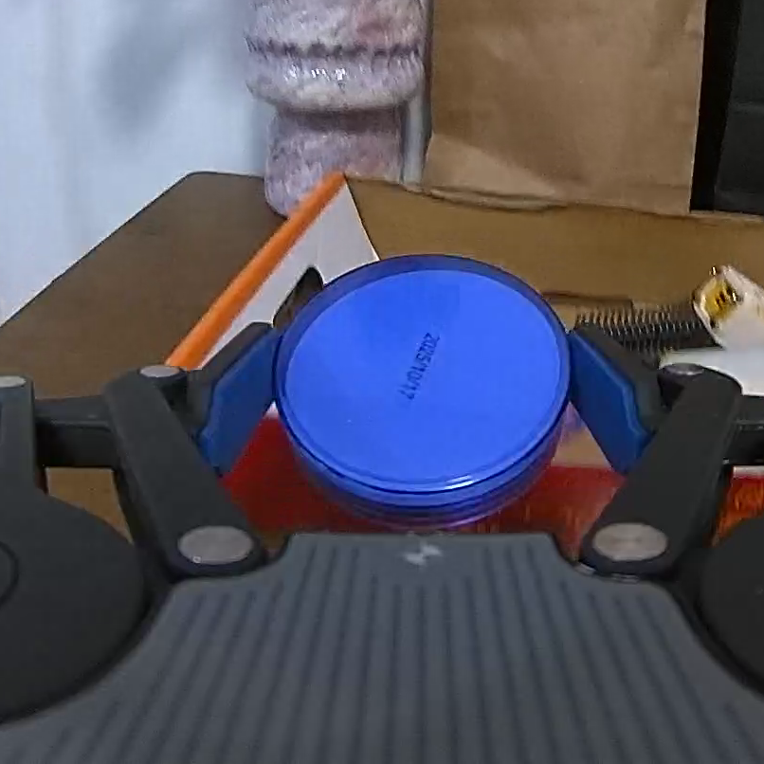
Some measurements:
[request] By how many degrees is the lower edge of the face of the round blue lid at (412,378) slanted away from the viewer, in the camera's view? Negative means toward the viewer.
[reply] -35
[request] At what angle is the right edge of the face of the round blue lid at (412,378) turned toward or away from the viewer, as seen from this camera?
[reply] Toward the viewer by 6 degrees
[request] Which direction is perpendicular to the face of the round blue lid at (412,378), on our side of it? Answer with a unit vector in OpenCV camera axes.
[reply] (-0.12, -0.57, -0.81)
